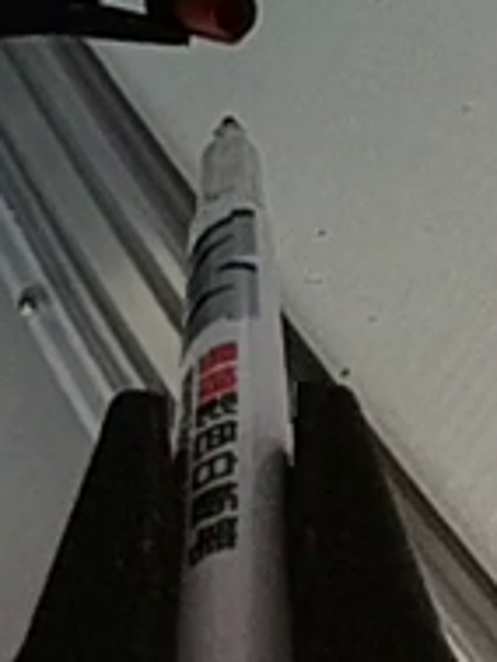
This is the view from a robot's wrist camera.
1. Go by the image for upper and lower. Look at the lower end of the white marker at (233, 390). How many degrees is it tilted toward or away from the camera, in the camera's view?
64° toward
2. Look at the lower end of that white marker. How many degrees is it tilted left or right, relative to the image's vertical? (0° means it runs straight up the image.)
0°
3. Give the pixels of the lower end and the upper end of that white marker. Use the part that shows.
(235, 660) and (231, 120)
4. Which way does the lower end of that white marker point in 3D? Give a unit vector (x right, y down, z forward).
[0.02, 0.46, -0.89]
